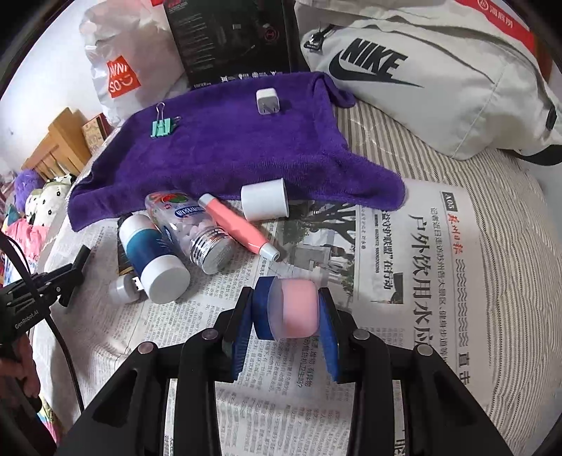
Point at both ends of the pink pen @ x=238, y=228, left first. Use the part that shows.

x=201, y=196 and x=277, y=259

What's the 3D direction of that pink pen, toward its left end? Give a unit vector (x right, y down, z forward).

(-0.74, -0.55, 0.39)

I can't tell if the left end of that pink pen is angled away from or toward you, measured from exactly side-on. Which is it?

away

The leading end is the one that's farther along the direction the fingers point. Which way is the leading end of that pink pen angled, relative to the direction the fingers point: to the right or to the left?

left

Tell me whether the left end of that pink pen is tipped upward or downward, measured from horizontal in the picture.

up

